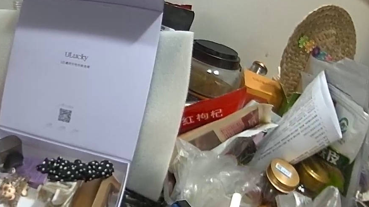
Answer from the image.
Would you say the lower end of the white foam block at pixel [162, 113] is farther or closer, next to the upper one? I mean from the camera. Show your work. Ends: lower [139, 195]; upper [179, 29]
Axis, upper to lower (right, down, forward): (-0.25, 0.96, 0.10)
Result: farther
